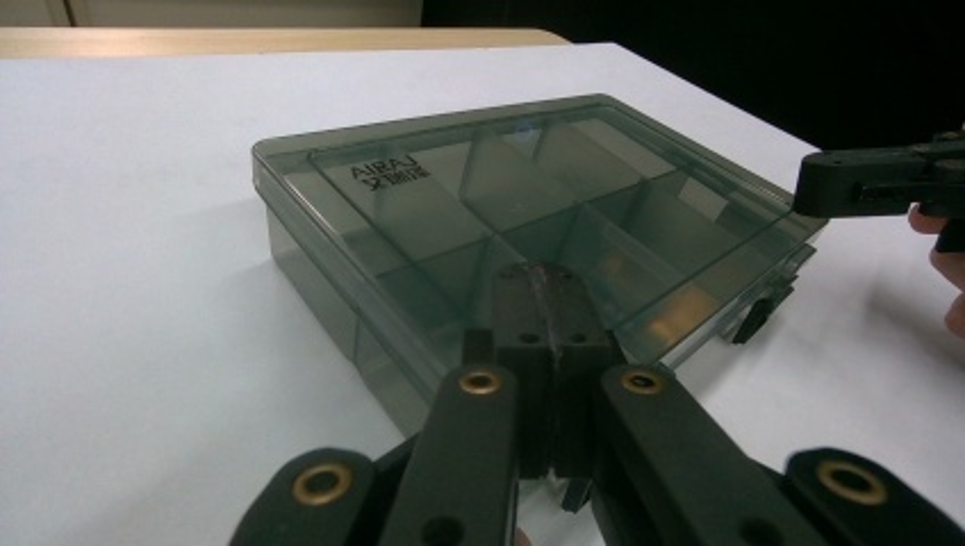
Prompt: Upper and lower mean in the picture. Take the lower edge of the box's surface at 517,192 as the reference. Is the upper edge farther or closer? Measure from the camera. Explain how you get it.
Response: Normal (right, down, forward): x=0.23, y=-0.75, z=-0.62
Result: farther

